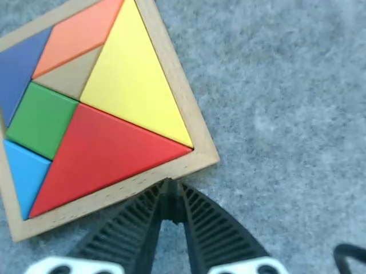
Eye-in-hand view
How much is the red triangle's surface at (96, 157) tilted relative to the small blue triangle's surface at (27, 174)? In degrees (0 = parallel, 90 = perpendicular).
2 degrees
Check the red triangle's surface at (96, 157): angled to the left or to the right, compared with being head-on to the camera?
left
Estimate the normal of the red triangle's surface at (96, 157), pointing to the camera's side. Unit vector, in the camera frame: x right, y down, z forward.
[-0.16, -0.08, -0.98]
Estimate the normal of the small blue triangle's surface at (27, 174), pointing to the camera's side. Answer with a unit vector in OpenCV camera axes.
[-0.19, -0.10, -0.98]
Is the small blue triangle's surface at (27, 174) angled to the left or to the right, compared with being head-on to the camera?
left
